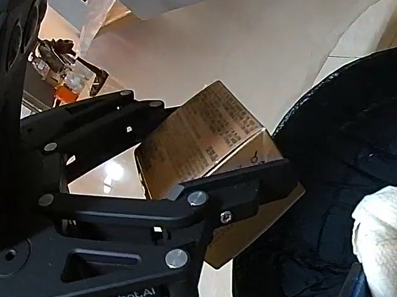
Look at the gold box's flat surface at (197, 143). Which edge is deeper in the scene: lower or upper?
Upper
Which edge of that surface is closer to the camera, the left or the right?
Right
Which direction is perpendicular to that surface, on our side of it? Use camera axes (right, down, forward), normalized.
x=-0.54, y=-0.61, z=-0.58
